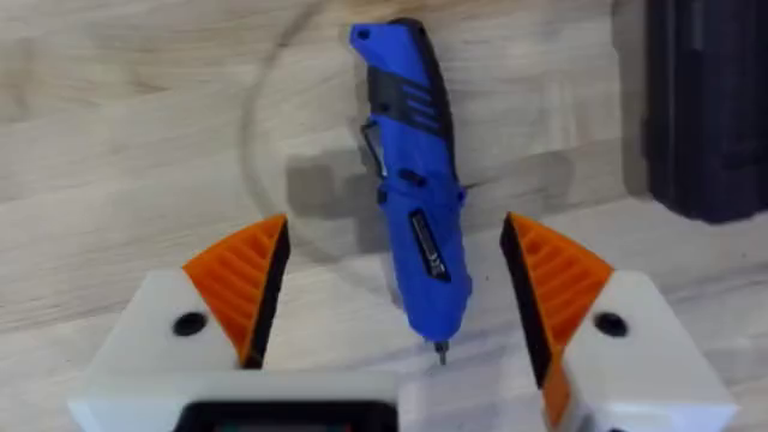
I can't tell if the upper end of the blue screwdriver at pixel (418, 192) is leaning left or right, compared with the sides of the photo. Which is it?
Left.

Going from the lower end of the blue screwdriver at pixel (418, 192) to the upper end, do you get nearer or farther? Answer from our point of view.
Nearer.

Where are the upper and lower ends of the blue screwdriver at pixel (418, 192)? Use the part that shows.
(389, 17) and (447, 363)

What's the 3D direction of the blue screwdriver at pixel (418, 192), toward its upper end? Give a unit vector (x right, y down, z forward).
x=-0.18, y=-0.96, z=-0.21

